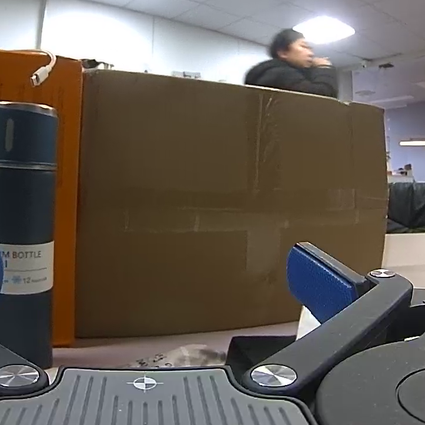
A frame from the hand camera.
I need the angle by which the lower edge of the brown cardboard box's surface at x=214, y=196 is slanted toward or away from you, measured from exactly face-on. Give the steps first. Normal (right, down, forward): x=0.41, y=0.08, z=-0.91
Result: Away by 3 degrees.
